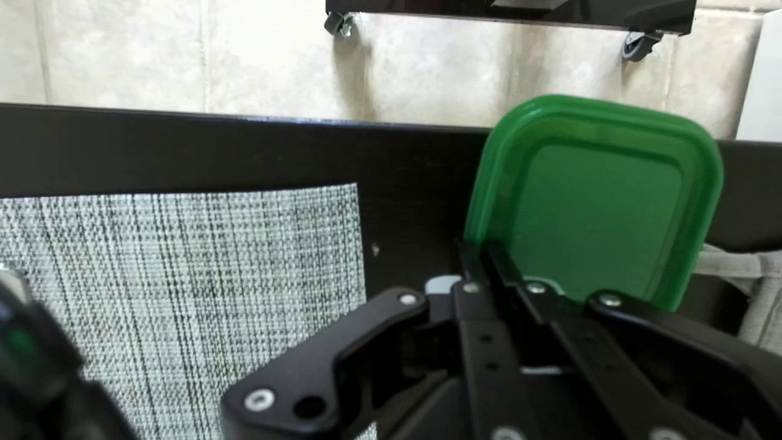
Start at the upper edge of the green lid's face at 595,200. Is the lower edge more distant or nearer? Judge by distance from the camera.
More distant.
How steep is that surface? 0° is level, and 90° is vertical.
4 degrees.
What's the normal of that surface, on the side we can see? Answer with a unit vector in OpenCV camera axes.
[0.03, 0.30, -0.95]
